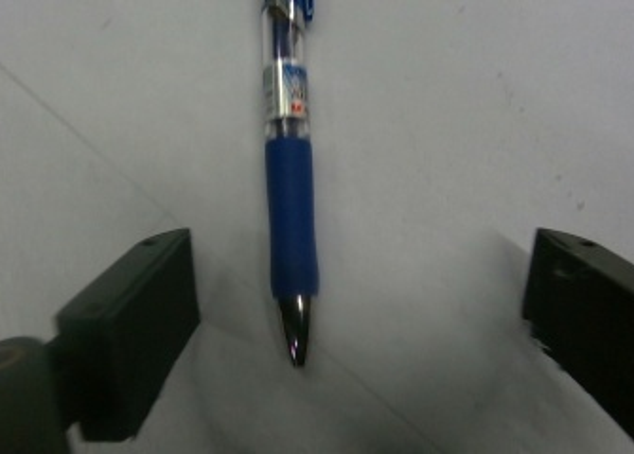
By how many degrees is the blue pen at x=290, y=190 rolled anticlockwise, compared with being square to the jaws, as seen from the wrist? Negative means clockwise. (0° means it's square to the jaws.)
4
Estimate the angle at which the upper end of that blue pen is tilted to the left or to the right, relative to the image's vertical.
Left by 3°.
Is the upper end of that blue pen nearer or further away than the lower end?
Further away.
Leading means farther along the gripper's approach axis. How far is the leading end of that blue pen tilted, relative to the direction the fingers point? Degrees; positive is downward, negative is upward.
-64
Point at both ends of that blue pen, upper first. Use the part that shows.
x=280, y=0 and x=299, y=366
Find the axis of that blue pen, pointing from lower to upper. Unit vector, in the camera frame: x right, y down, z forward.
[-0.06, -0.99, 0.14]
